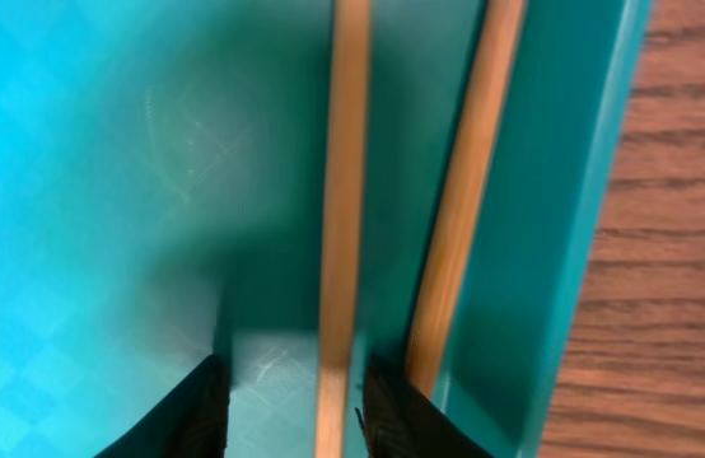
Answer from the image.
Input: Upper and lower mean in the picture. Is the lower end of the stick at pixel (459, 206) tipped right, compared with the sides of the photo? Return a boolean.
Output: False
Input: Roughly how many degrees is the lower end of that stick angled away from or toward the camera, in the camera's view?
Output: 13 deg away
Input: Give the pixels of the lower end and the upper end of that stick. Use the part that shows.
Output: (415, 391) and (506, 0)
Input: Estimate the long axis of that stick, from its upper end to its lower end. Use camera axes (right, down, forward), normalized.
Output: [-0.15, 0.95, 0.28]
